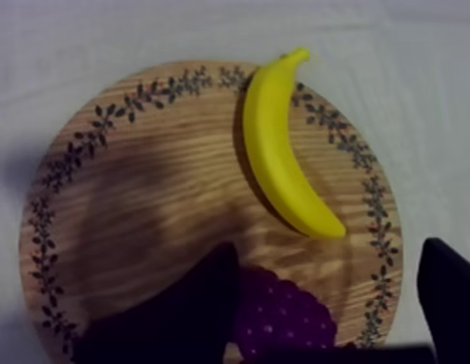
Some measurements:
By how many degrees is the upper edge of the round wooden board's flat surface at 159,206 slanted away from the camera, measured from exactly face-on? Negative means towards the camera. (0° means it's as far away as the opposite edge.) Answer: 4
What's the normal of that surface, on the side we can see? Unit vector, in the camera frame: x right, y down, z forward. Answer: x=0.14, y=-0.14, z=-0.98
